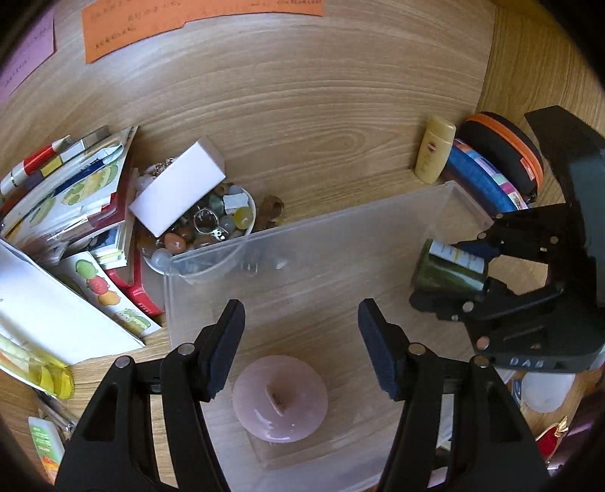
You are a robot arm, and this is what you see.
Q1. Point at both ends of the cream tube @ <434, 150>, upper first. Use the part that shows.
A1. <443, 118> and <423, 183>

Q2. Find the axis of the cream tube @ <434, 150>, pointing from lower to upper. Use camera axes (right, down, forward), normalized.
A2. x=-0.01, y=-0.64, z=-0.77

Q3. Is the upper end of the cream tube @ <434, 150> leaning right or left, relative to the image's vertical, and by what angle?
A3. 17 degrees right.

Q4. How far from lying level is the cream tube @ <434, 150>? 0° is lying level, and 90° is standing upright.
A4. 88 degrees.

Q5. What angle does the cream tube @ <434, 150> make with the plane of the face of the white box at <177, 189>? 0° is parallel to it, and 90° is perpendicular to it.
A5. 14 degrees.

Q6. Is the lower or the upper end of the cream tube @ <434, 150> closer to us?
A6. Upper.

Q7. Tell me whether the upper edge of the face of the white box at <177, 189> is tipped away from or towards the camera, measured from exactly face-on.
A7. Towards.

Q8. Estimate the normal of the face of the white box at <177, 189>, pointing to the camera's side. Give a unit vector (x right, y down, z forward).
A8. x=0.35, y=0.54, z=-0.76

